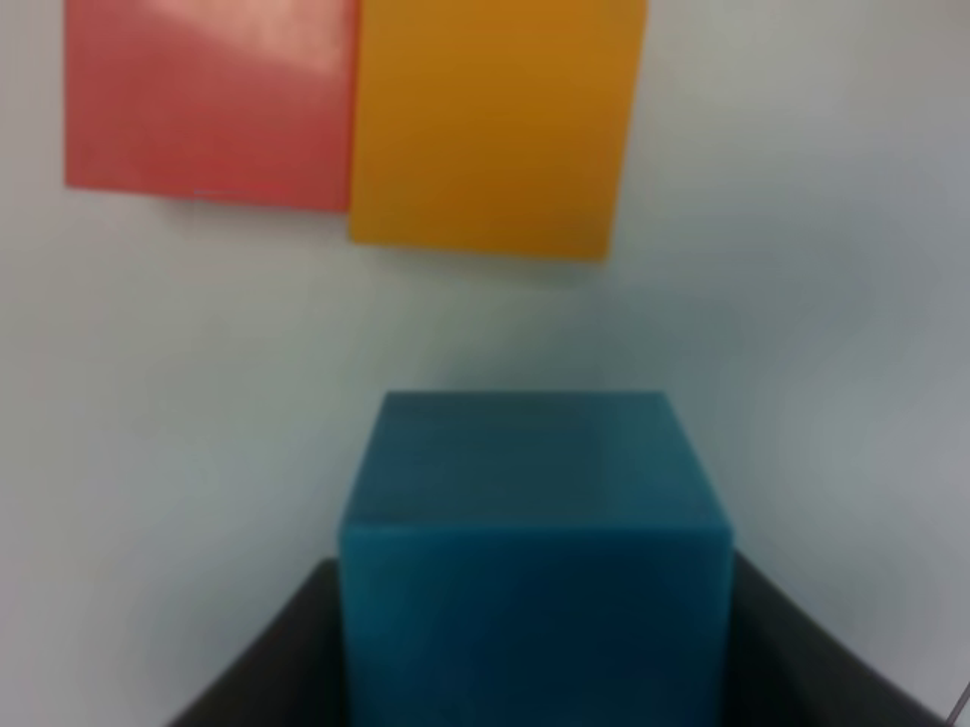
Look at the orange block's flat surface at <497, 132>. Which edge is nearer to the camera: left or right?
left
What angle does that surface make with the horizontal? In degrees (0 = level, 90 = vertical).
2 degrees
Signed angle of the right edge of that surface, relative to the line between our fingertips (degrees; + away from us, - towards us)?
7
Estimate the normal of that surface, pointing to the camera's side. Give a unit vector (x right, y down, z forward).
x=0.15, y=0.26, z=-0.95
